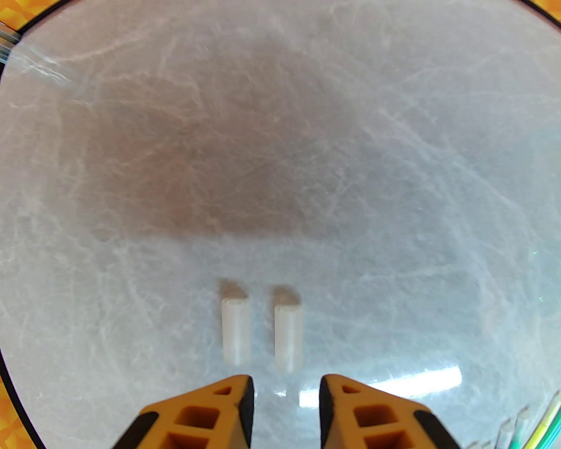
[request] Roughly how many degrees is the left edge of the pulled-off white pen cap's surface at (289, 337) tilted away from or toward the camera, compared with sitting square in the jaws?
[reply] 5 degrees away
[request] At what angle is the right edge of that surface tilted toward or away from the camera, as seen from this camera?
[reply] 1 degree toward
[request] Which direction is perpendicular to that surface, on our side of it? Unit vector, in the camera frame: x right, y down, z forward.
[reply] [-0.04, 0.04, -1.00]
